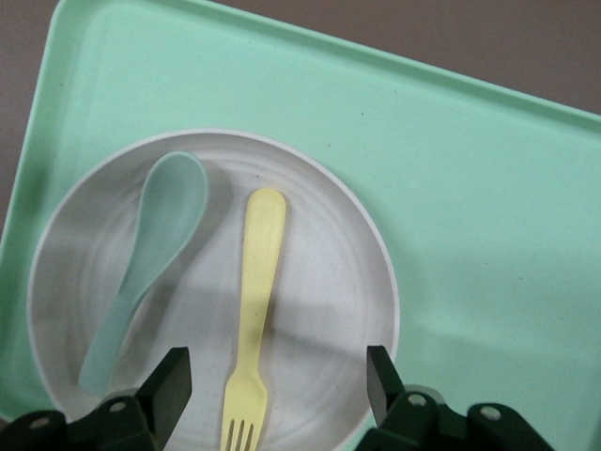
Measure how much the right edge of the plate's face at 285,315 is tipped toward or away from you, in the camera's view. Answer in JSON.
{"direction": "toward", "degrees": 3}
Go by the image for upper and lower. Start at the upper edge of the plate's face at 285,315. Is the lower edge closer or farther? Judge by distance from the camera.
farther
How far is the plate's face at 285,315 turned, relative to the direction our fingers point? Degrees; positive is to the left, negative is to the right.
0
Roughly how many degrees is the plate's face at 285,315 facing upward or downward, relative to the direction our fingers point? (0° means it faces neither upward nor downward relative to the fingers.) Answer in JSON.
{"direction": "up", "degrees": 2}
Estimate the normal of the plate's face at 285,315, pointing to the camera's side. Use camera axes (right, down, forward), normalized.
[0.00, 0.08, -1.00]
